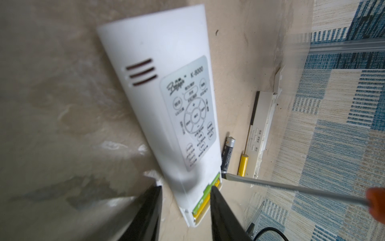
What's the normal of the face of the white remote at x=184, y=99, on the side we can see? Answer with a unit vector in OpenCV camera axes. [0.73, 0.26, -0.63]
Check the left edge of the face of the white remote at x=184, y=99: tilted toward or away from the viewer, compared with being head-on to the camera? toward
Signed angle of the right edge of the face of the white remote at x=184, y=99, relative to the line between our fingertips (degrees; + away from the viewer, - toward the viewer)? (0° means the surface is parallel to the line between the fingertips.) 43
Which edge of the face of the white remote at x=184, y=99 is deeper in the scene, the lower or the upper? lower
